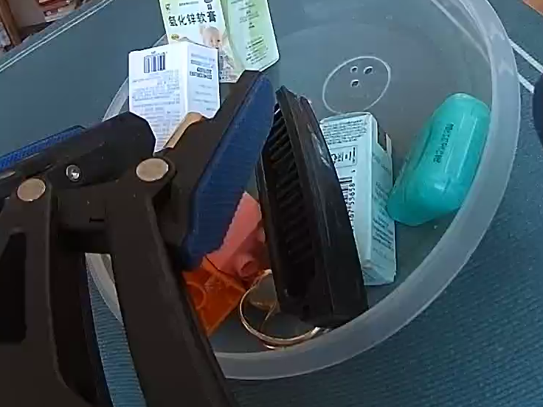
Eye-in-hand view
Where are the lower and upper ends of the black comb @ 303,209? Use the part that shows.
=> 330,327 and 283,87
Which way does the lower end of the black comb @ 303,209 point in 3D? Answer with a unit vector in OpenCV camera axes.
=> (0.09, 0.85, -0.51)
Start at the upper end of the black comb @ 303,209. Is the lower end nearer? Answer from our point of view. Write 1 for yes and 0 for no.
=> 1
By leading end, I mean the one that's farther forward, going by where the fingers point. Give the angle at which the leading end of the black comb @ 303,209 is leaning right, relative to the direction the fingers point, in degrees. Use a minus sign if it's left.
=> -17
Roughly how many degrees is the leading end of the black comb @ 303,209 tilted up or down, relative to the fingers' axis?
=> Up by 15°
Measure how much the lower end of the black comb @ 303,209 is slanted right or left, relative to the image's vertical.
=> Right by 11°
